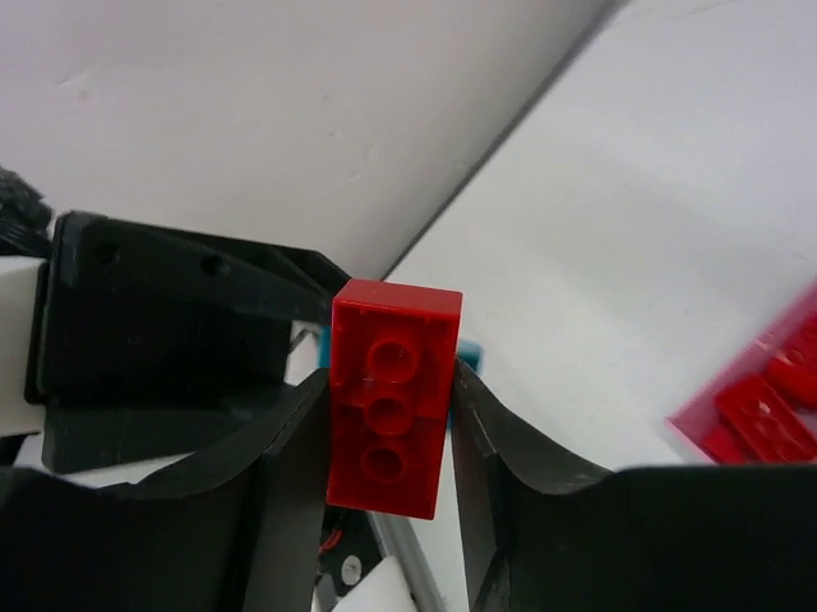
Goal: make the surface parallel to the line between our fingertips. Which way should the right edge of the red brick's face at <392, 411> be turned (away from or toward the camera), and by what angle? turn it 4 degrees away from the camera
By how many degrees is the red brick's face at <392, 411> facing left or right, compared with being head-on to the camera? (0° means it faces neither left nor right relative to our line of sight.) 7 degrees left
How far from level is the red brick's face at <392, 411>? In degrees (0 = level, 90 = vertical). 58 degrees
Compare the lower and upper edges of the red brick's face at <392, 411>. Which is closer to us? upper
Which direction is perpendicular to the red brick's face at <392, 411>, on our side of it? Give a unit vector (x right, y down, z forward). [-0.08, 0.26, -0.96]
